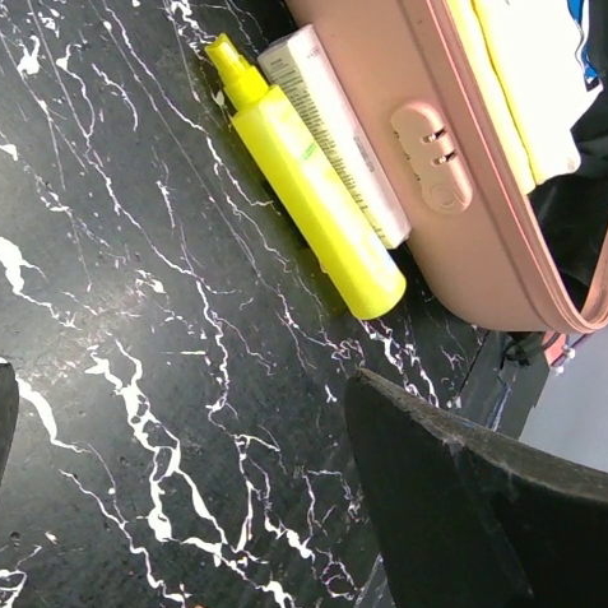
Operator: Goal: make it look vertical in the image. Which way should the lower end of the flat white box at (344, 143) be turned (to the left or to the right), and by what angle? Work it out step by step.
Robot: Ends: lower (400, 245); upper (285, 36)
Result: Turn it 29° to the left.
